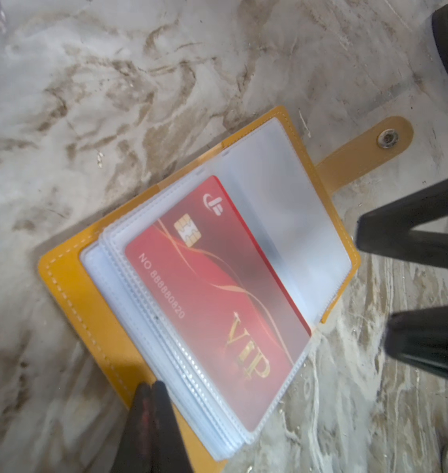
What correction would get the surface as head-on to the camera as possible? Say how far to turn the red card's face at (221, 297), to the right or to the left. turn it to the left by 39°
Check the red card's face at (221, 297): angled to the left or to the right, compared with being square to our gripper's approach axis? to the right
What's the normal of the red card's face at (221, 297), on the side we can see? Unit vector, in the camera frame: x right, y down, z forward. [0.64, -0.20, -0.74]
